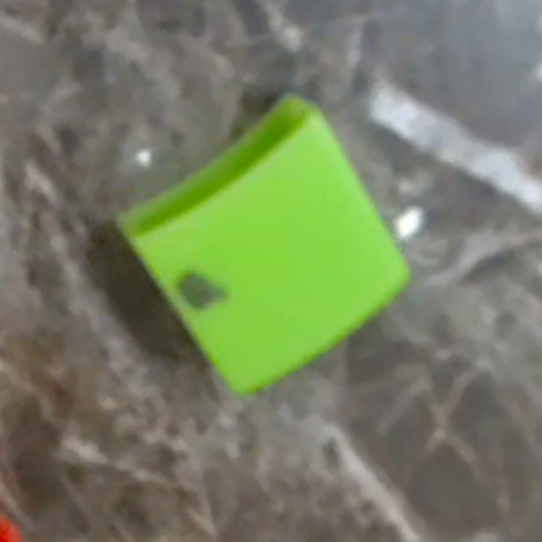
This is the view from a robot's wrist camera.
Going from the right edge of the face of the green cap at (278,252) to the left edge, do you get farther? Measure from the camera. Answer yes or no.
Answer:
No.
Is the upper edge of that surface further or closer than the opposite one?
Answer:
Closer.
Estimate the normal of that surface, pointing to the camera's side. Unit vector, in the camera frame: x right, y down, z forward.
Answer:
[0.28, 0.28, -0.92]
